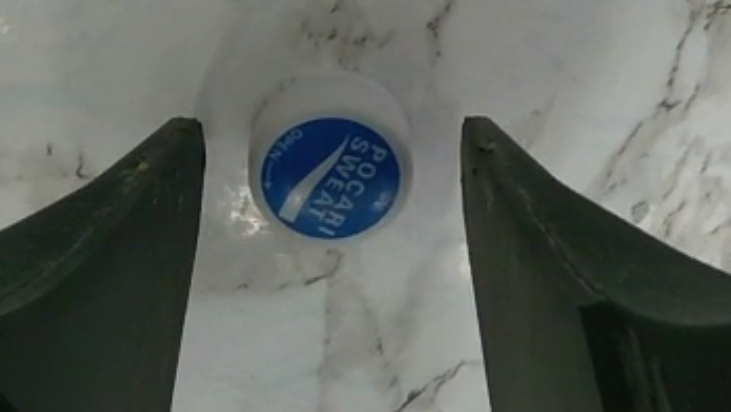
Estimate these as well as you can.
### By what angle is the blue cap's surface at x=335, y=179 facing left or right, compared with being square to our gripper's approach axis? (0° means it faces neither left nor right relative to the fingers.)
1° left

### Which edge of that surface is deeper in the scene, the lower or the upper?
lower

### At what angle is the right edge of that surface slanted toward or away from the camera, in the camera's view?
2° toward

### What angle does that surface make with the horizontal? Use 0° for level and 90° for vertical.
5°

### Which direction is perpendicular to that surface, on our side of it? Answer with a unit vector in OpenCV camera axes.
[0.00, 0.58, -0.82]

